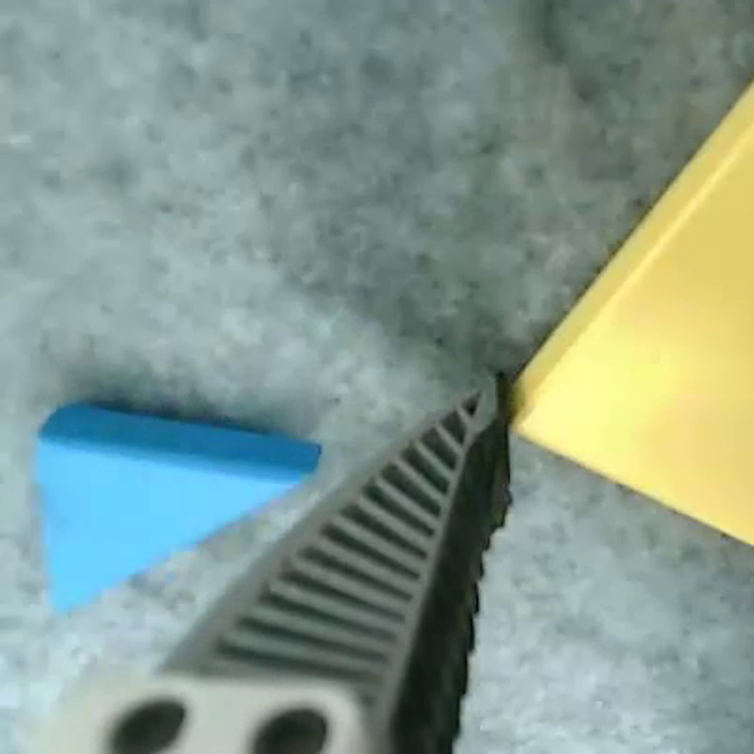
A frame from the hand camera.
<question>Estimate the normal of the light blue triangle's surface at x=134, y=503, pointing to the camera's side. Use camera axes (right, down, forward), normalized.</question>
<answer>x=-0.10, y=0.61, z=-0.78</answer>
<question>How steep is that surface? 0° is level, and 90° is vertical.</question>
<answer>1 degree</answer>
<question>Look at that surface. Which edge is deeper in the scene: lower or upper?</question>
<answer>Lower</answer>
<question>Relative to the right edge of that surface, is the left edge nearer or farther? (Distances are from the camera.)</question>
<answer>Farther</answer>
